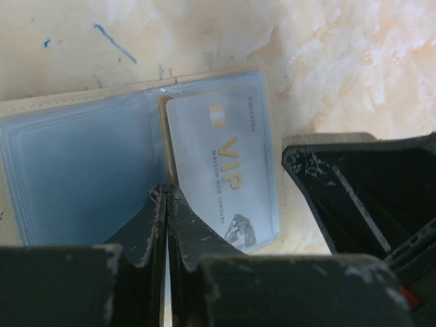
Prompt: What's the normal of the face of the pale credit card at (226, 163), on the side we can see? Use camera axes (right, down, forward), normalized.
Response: x=0.58, y=0.11, z=-0.81

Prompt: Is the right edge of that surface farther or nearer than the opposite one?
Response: Farther

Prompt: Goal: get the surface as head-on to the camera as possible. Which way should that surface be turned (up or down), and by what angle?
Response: Turn it up by 8 degrees

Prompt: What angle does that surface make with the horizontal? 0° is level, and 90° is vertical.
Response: 3 degrees

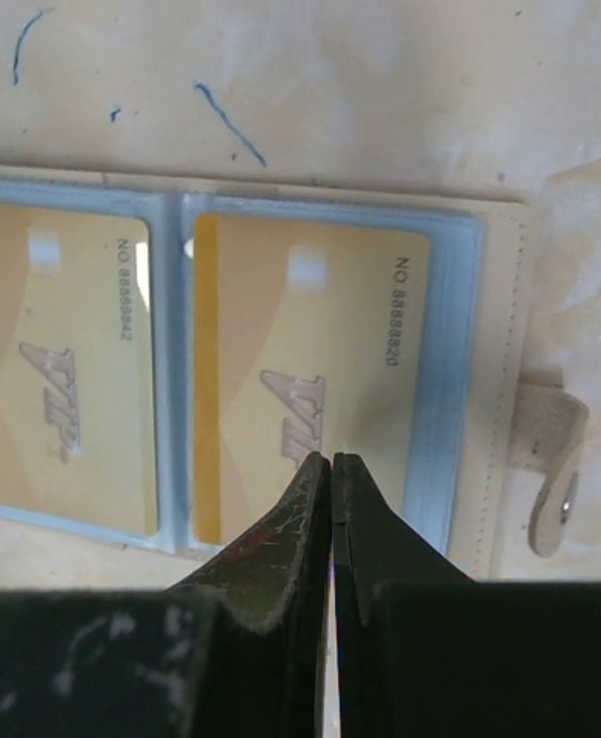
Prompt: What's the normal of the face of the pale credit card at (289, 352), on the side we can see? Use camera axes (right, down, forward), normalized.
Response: x=-0.28, y=0.29, z=-0.92

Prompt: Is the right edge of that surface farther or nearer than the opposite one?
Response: Nearer

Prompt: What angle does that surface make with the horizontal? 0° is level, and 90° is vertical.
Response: 1 degree

